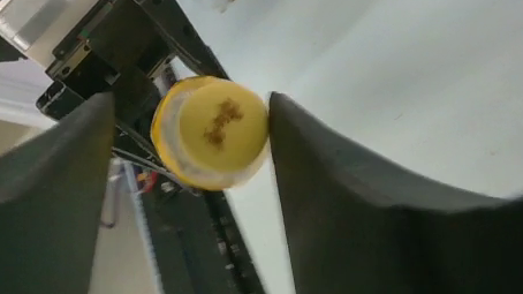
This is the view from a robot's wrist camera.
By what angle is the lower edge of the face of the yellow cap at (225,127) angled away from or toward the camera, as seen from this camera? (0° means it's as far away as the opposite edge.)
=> 4 deg toward
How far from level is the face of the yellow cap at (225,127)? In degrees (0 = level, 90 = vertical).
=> 60 deg
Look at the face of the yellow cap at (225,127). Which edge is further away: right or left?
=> right
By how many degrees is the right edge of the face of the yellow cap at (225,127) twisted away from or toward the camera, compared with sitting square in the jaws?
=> 14 deg away
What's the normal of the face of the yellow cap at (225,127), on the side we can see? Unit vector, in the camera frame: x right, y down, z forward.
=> x=0.37, y=-0.03, z=-0.93
